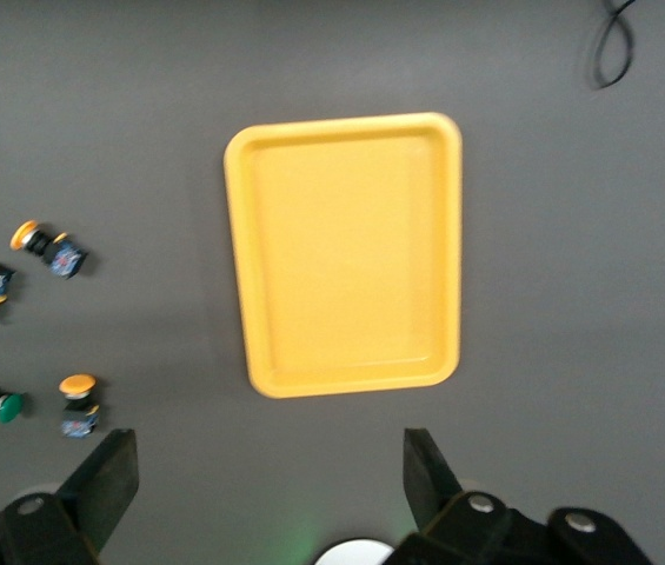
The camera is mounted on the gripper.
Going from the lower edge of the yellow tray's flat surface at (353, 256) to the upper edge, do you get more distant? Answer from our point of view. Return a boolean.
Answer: False
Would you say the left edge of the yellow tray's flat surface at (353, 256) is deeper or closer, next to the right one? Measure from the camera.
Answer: Closer.
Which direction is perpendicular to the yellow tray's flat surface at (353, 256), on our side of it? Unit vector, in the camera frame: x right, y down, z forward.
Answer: [0.10, 0.25, -0.96]
